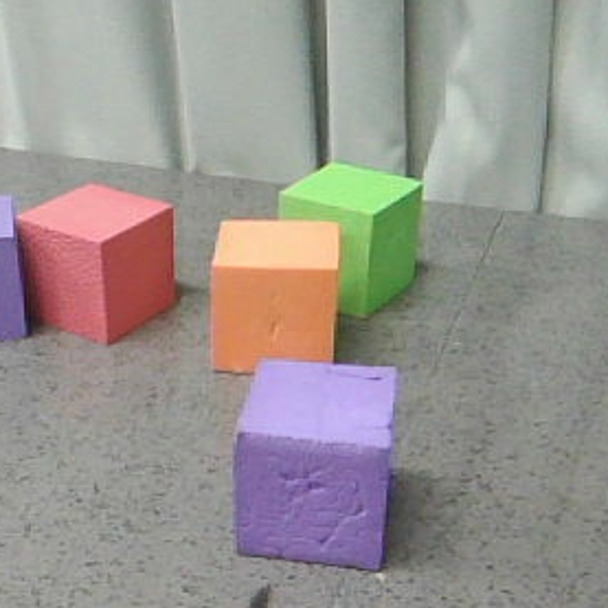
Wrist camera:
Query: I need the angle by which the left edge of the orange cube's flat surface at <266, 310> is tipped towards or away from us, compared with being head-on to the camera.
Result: 4 degrees away from us
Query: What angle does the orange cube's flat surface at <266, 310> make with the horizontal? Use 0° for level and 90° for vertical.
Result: 89 degrees
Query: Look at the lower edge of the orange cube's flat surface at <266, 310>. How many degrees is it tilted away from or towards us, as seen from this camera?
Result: 27 degrees away from us
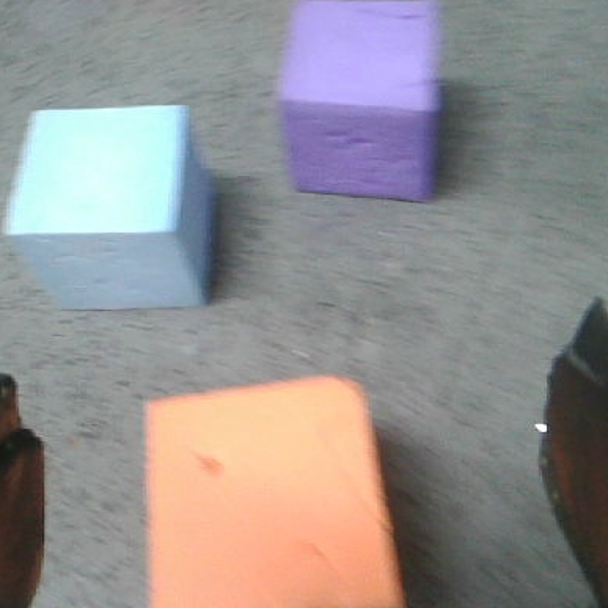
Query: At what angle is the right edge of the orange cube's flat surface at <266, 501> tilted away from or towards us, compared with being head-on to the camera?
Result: 5 degrees towards us
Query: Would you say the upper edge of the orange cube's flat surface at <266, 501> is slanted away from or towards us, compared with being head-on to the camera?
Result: Away from us
